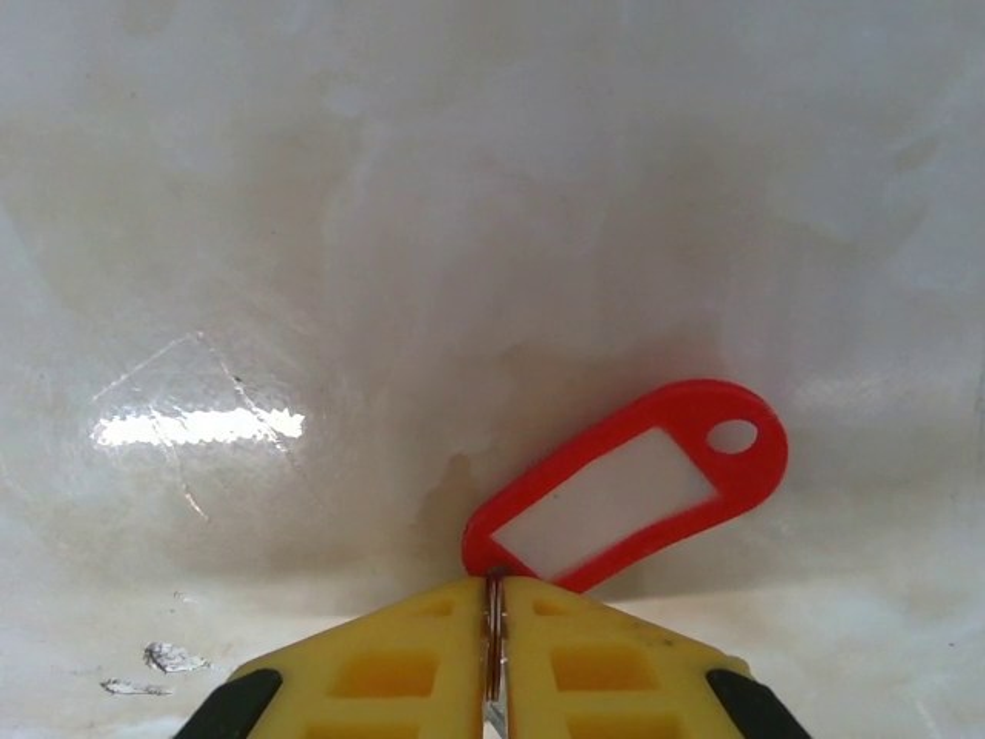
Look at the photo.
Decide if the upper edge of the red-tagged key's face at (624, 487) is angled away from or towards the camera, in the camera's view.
Towards the camera.
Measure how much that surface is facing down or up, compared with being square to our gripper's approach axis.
Down by 1°.
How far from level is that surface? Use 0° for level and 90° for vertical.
2°.
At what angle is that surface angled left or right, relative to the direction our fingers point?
Right by 3°.
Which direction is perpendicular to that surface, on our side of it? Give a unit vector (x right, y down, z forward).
[0.06, 0.43, -0.90]
